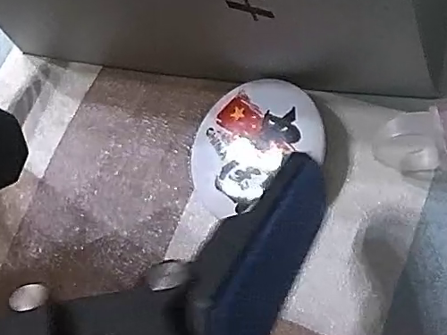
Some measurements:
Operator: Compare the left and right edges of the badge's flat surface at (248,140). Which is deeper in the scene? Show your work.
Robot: Normal (right, down, forward): [-0.54, -0.33, -0.77]
Result: Left.
